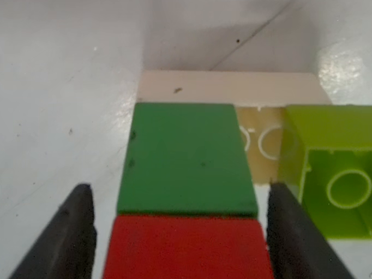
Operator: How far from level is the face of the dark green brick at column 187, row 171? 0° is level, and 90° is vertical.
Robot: 89 degrees.
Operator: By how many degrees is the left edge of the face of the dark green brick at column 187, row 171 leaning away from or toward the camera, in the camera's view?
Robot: Toward the camera by 3 degrees.
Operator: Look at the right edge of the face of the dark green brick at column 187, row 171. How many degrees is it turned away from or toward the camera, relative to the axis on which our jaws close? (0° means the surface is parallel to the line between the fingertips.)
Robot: Away from the camera by 2 degrees.
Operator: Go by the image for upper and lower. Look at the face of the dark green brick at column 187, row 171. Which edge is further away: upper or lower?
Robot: The upper edge.
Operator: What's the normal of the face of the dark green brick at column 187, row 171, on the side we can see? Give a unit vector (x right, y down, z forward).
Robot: x=0.03, y=-0.78, z=-0.63
